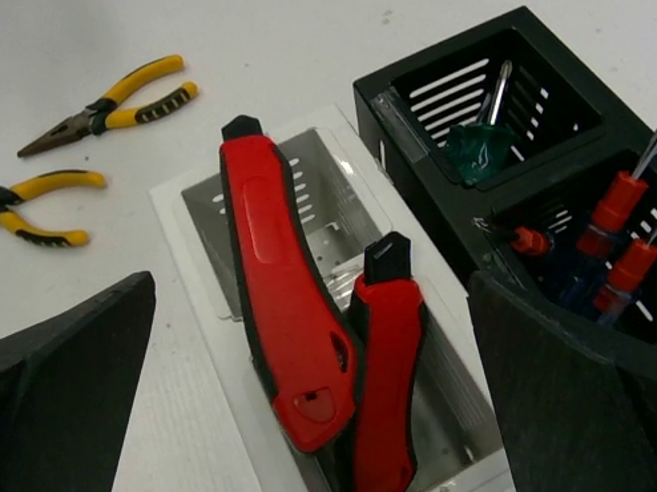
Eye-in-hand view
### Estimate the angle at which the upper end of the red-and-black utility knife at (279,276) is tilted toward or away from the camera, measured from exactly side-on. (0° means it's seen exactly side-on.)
Away by 27 degrees.

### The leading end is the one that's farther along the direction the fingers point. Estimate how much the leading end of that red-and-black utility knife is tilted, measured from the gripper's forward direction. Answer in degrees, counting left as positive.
16

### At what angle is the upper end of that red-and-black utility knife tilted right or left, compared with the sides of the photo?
Left by 15 degrees.

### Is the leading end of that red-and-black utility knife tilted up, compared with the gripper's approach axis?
Yes.

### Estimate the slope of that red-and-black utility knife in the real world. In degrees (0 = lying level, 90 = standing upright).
0 degrees.

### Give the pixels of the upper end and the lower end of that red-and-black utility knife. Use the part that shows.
(237,117) and (326,447)

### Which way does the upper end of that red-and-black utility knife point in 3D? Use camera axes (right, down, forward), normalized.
[-0.28, -0.86, 0.43]

